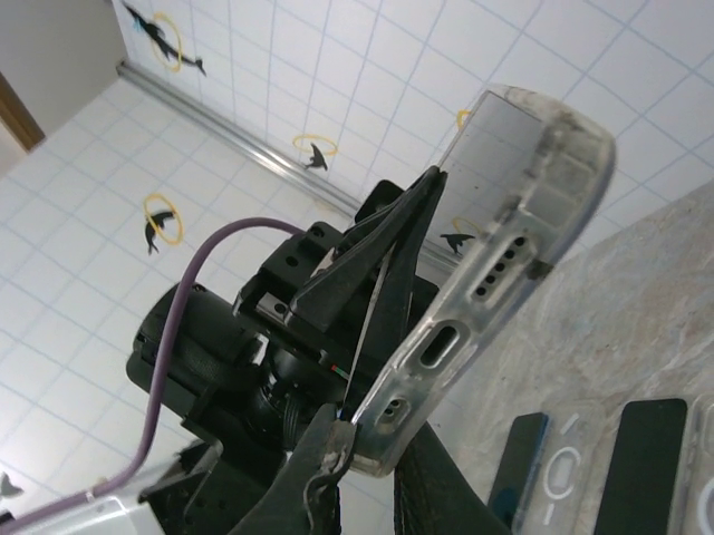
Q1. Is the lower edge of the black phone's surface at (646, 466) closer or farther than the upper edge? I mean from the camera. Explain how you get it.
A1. Normal (right, down, forward): x=-0.86, y=-0.52, z=-0.01
Result: Closer

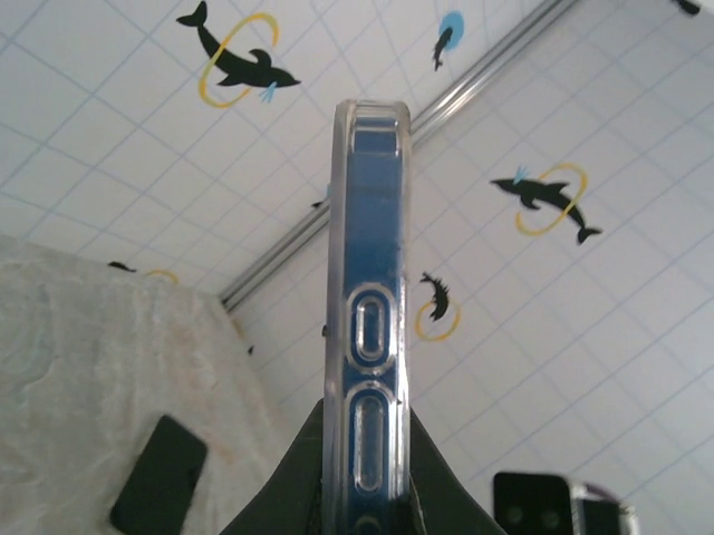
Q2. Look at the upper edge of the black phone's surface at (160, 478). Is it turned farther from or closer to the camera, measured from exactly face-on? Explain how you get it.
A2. Normal (right, down, forward): x=0.75, y=-0.65, z=-0.16
Result: Farther from the camera

